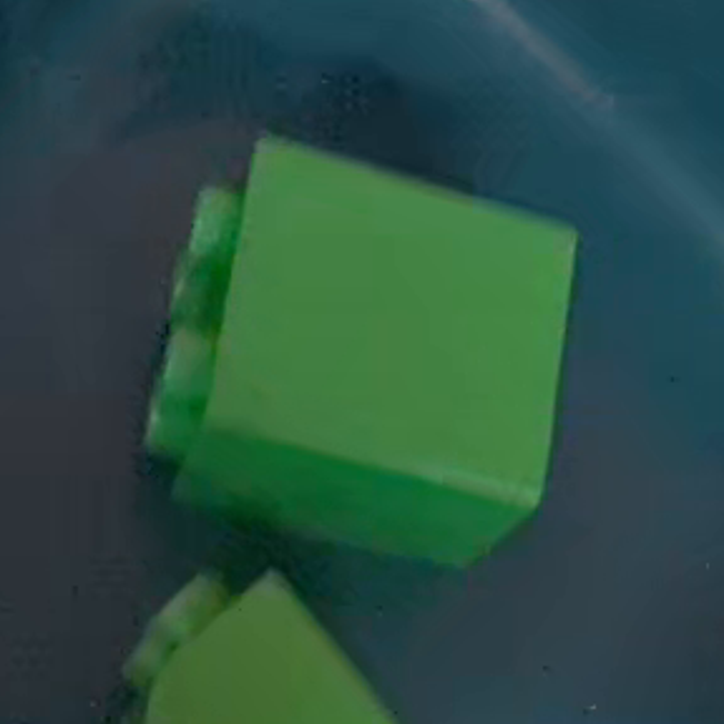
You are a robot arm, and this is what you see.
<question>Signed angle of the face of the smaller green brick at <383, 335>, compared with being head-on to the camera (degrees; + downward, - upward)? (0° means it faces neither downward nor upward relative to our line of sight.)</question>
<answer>-20</answer>
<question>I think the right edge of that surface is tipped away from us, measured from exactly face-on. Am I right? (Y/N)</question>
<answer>Y</answer>
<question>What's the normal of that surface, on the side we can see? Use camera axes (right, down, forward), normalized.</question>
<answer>[0.21, -0.32, -0.92]</answer>
